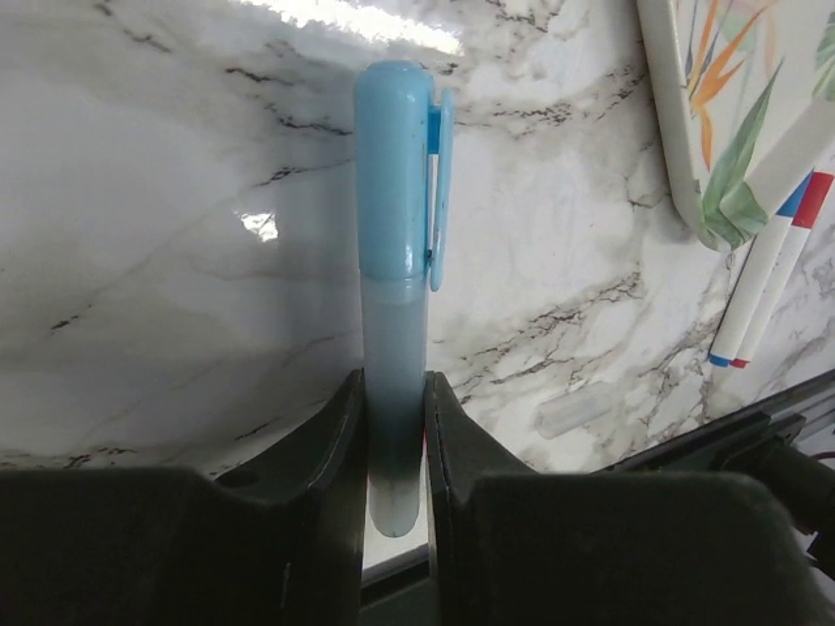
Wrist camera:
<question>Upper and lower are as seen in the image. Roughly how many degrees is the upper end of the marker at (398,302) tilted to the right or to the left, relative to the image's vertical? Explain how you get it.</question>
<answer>Ends: upper (407,61); lower (390,536)
Result: 2 degrees right</answer>
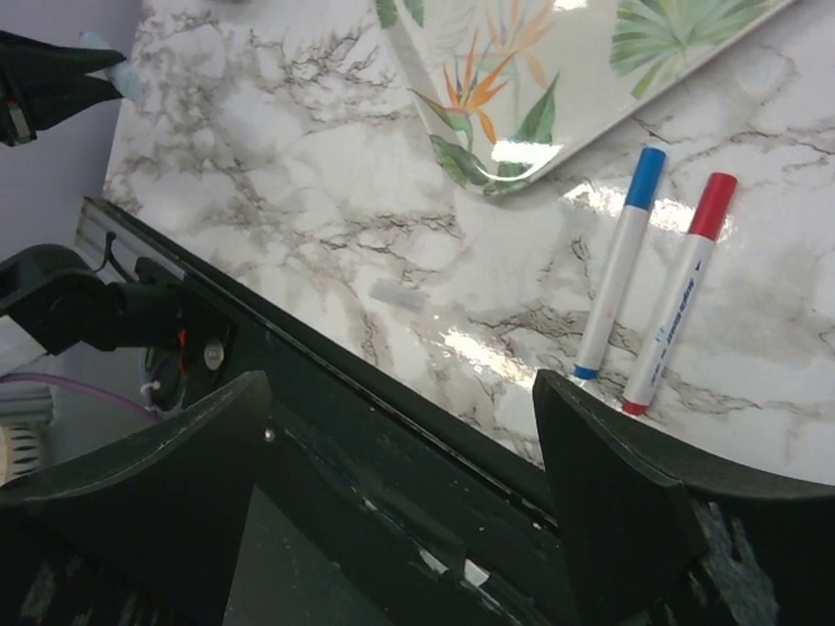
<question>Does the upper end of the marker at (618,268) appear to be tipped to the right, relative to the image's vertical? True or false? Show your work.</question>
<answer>Ends: upper (656,148); lower (582,379)
Result: true</answer>
